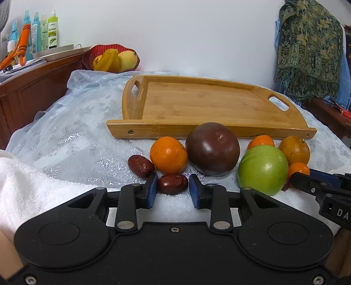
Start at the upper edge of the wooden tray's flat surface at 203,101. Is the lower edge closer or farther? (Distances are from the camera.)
Closer
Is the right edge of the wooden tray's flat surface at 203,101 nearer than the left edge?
Nope
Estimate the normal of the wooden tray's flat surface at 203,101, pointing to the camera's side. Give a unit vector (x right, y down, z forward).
x=0.08, y=-0.80, z=-0.59
